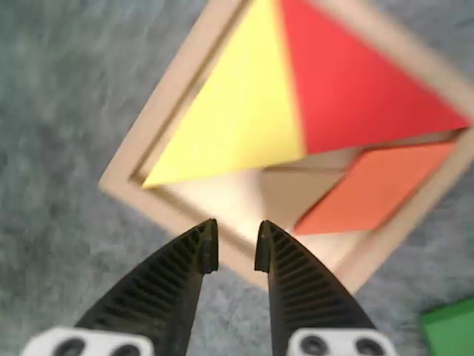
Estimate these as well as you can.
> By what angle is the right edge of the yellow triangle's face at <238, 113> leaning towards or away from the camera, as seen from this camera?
4 degrees towards
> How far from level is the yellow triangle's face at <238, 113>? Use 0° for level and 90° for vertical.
2 degrees
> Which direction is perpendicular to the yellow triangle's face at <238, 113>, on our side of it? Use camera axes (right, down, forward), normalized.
(-0.08, 0.21, -0.97)
